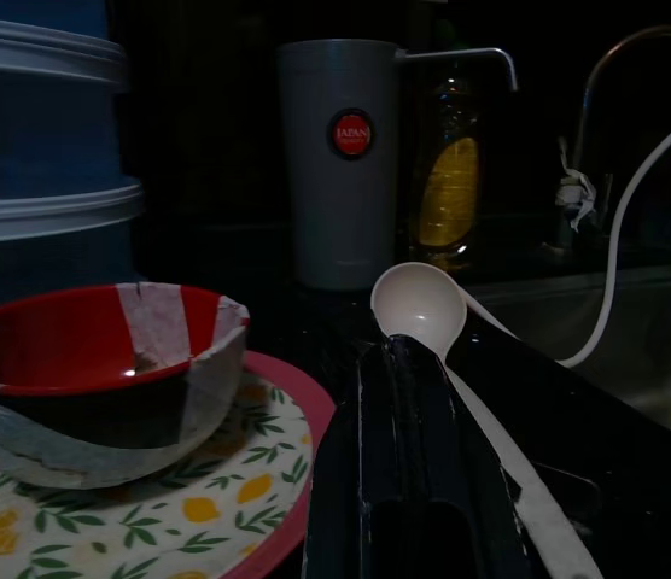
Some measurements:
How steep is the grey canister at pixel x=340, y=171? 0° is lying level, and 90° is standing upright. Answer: 82°
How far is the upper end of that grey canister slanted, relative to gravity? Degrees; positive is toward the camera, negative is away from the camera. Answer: 4
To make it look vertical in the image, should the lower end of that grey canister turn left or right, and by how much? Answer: Turn it left by 4°
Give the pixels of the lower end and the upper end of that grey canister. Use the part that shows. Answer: x=348, y=289 and x=330, y=39
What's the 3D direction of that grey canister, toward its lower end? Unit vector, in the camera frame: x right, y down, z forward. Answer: (0.08, 0.93, 0.35)
